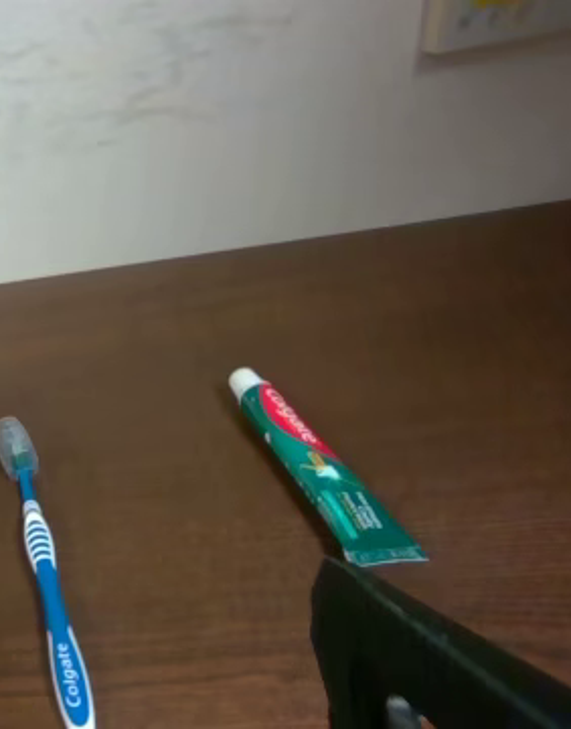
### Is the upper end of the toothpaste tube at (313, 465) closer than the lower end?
no

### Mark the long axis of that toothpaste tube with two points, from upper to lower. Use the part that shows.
(233, 372) and (405, 572)

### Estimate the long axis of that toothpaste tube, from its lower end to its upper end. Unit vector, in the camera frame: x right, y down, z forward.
(-0.48, -0.54, 0.69)

